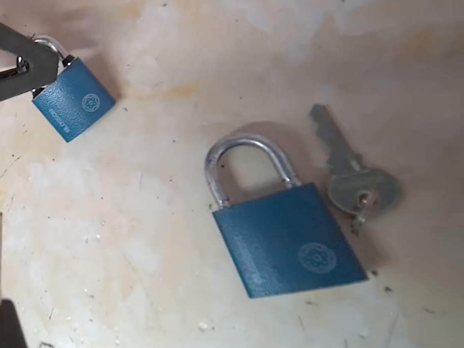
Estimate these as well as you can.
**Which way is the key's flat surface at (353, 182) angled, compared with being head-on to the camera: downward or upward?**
upward

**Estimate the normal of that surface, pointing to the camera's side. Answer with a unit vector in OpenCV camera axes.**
[-0.14, -0.15, -0.98]

